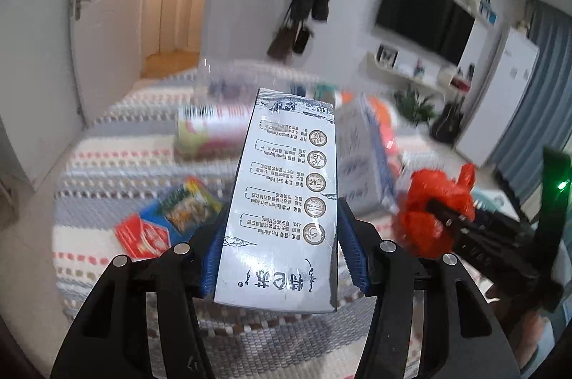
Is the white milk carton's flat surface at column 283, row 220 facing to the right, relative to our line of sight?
Yep
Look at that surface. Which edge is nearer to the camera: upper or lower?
Lower
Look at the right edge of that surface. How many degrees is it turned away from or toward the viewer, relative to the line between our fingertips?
Away by 10 degrees
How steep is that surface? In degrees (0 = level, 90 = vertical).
13 degrees
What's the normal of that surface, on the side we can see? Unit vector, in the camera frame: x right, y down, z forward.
[0.19, -0.41, -0.89]
